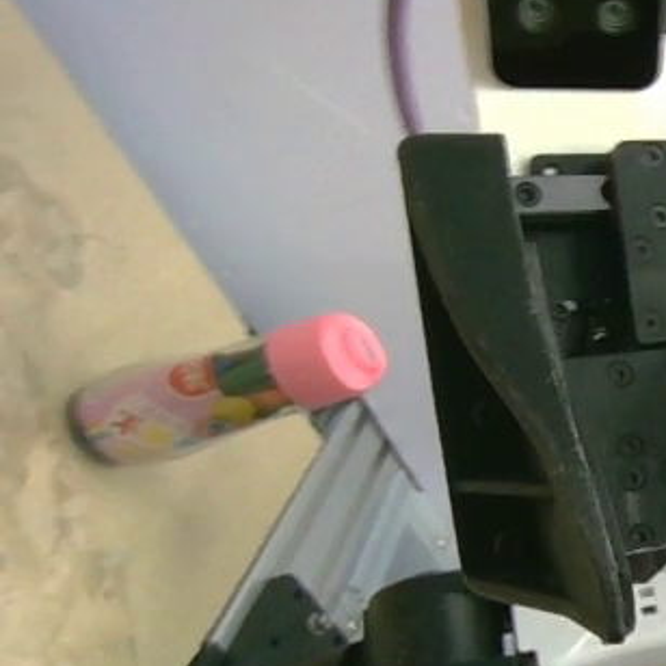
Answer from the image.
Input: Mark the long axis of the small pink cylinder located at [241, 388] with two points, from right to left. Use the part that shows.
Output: [381, 345] and [75, 437]
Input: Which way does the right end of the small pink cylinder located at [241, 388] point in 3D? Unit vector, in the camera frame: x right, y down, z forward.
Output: x=0.86, y=-0.33, z=-0.39
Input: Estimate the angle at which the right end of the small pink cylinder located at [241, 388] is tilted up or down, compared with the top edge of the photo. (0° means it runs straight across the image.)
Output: up by 17°
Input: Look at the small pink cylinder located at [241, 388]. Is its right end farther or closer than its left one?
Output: closer
